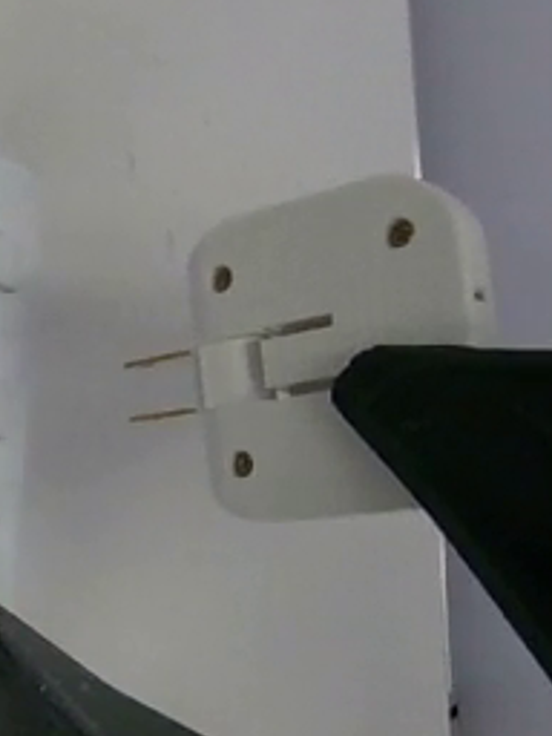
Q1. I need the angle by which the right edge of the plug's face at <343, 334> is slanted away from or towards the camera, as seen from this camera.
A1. towards by 22 degrees

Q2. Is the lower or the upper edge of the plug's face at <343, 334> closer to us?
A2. lower

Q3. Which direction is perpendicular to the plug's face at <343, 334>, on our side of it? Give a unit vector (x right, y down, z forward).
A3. [-0.41, -0.11, -0.90]

